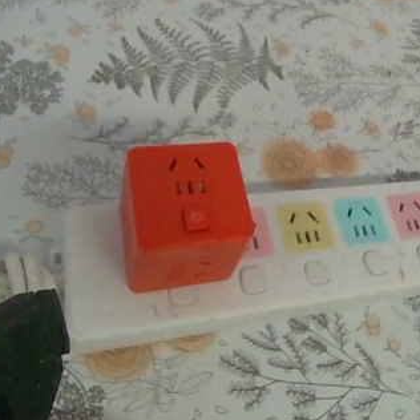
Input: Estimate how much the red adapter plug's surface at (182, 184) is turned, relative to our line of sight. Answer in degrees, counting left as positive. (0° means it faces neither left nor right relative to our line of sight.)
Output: -8
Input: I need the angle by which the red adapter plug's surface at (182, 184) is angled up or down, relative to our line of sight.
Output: 30° up
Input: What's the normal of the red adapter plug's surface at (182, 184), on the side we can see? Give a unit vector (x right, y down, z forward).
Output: (0.16, -0.46, -0.88)
